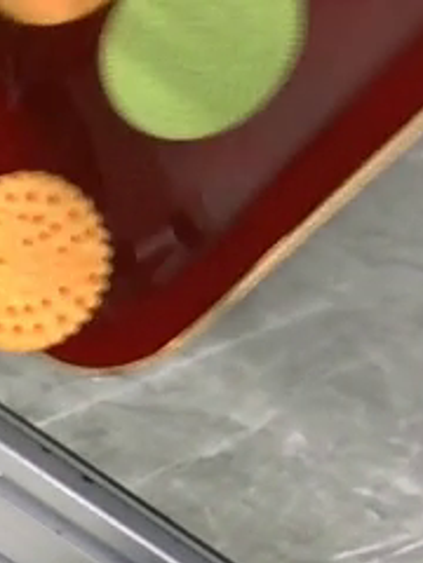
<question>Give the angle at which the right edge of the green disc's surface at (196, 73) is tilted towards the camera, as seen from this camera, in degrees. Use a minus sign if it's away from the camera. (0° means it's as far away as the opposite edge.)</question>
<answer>-8</answer>
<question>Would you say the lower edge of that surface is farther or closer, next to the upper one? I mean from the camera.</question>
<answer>Farther</answer>
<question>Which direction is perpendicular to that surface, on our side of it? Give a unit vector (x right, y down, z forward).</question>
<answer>[0.14, 0.40, -0.91]</answer>
